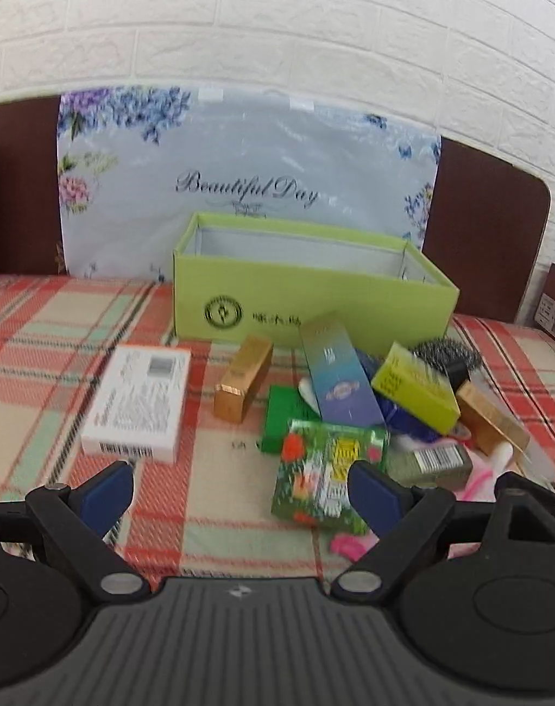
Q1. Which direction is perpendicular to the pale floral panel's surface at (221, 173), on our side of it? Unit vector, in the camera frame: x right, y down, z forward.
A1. x=0.07, y=0.52, z=-0.85

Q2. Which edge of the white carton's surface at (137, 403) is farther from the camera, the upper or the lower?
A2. the upper edge

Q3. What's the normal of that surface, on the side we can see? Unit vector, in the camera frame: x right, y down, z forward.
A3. x=0.15, y=-0.81, z=-0.57

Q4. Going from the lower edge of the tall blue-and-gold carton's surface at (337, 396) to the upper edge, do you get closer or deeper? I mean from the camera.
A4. deeper

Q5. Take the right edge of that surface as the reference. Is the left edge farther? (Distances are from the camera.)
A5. yes

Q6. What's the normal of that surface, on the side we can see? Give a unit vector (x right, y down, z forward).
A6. x=-0.42, y=-0.72, z=-0.55

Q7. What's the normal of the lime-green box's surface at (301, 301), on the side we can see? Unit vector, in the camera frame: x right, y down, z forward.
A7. x=0.05, y=0.57, z=-0.82

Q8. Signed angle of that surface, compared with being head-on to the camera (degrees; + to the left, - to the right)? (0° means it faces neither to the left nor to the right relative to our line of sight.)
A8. -7

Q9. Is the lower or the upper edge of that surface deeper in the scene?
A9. the lower edge

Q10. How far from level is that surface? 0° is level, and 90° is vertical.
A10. 89°

